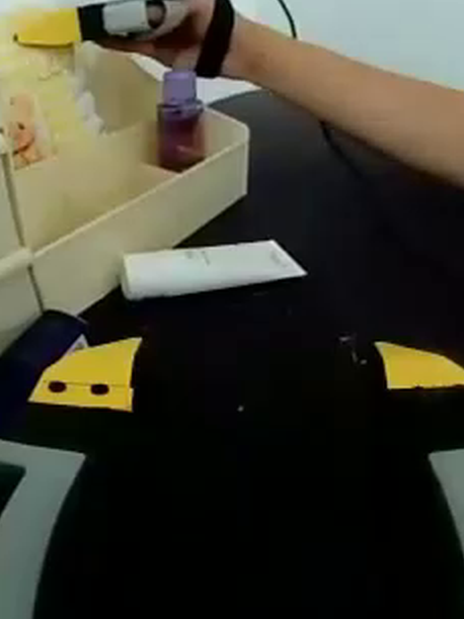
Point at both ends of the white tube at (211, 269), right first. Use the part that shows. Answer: (302, 257) and (120, 279)
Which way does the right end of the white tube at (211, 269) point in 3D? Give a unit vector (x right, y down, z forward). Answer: x=0.88, y=-0.16, z=0.45
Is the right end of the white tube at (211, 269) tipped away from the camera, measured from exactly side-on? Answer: yep
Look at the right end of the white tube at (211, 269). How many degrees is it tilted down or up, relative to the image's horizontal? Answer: up by 7°
